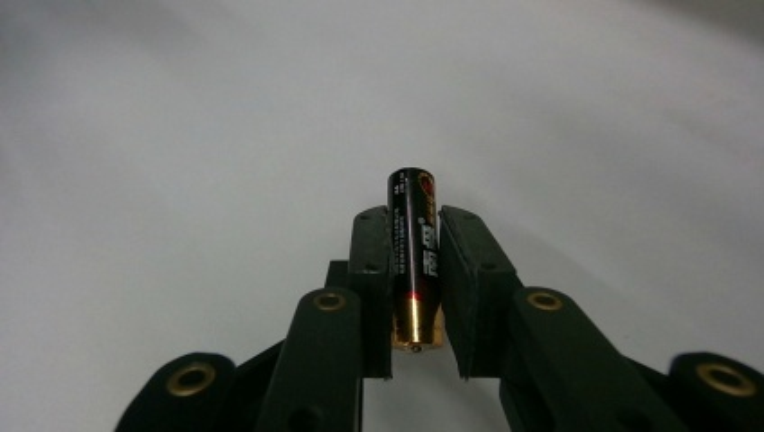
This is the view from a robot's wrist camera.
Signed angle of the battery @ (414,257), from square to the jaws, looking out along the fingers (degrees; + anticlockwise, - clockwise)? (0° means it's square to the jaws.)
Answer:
1
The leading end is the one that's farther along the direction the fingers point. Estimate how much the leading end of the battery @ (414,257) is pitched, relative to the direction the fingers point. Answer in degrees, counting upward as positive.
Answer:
46
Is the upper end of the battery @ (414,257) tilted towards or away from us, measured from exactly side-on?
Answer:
away from us
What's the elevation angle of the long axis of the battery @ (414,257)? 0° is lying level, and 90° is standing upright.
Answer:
2 degrees
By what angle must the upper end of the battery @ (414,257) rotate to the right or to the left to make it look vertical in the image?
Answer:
turn it to the right by 3 degrees
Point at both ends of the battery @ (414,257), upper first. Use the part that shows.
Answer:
(410,168) and (419,351)
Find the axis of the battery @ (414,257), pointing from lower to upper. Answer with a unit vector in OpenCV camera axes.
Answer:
x=-0.01, y=-0.90, z=0.44
